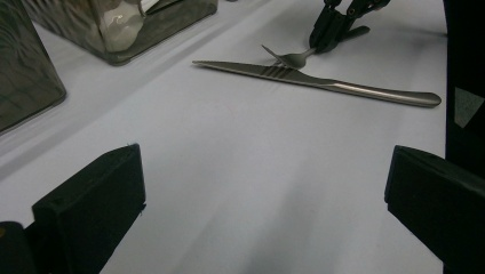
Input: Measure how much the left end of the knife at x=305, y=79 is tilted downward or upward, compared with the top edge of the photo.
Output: 11 degrees up
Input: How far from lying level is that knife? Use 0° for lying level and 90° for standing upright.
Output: 1 degree
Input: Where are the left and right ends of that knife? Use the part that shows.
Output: x=193, y=58 and x=439, y=105
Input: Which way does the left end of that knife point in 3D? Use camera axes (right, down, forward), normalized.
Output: x=-0.98, y=-0.18, z=-0.02
